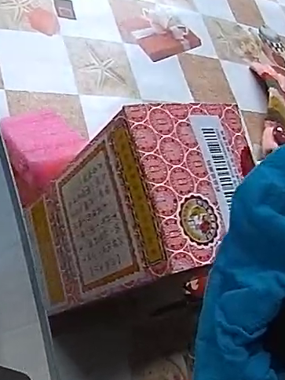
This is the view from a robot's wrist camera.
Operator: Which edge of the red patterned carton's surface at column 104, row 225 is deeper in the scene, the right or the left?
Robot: the left edge
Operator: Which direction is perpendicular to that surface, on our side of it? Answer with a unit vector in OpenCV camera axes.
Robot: (-0.79, 0.09, -0.61)
